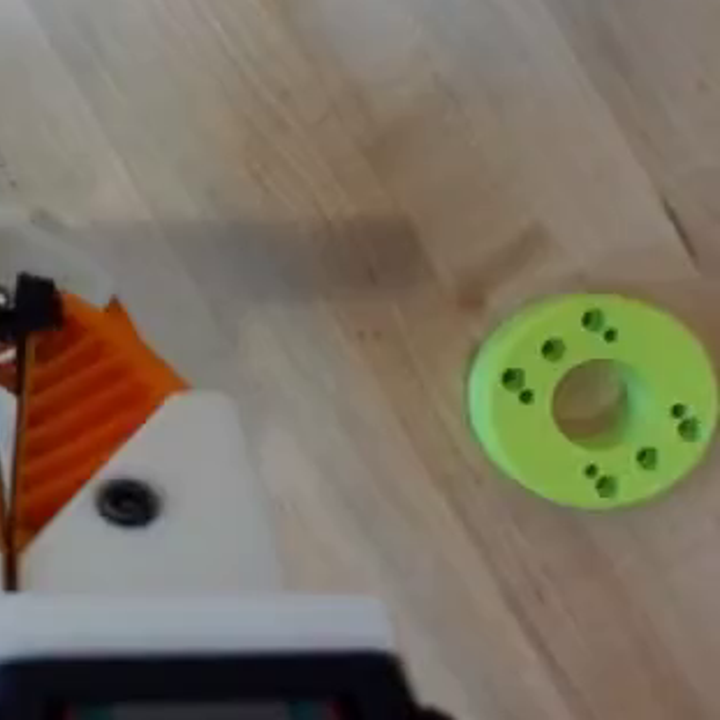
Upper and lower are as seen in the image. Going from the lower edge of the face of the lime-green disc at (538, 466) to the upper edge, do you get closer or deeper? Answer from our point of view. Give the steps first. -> Normal (right, down, forward): [0.30, 0.08, -0.95]
Result: closer
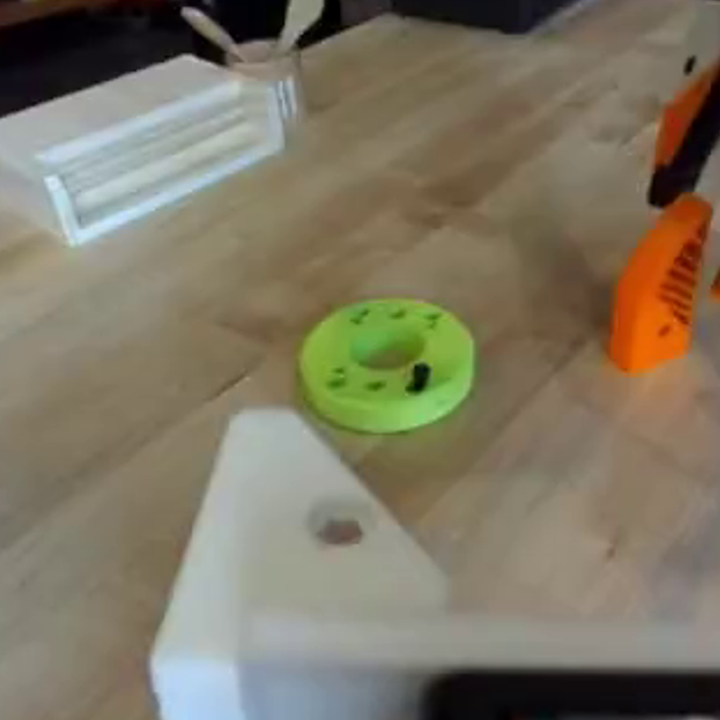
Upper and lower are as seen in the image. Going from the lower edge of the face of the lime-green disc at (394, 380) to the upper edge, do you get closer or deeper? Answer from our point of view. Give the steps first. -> Normal (right, down, forward): [-0.11, -0.77, -0.63]
Result: deeper
